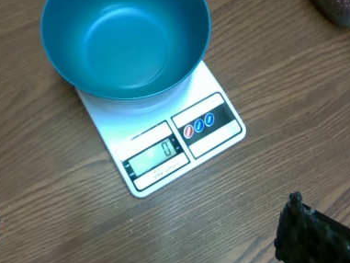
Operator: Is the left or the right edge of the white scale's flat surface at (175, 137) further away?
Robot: Right
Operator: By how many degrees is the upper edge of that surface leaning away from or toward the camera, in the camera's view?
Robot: 7° away
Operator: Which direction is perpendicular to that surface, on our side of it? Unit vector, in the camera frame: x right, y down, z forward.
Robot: x=0.17, y=-0.14, z=-0.98
